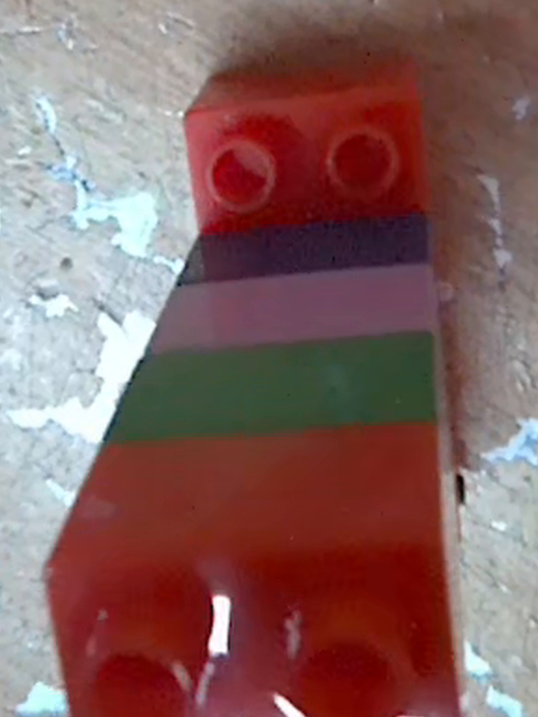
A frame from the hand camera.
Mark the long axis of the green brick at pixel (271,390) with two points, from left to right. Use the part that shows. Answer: (105,407) and (437,373)
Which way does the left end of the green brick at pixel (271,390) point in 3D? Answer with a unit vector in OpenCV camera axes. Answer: x=-0.99, y=0.09, z=0.06
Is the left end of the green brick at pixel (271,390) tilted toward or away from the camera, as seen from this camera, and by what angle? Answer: Away by 3 degrees
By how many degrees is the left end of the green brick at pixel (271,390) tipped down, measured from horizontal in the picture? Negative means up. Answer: 6
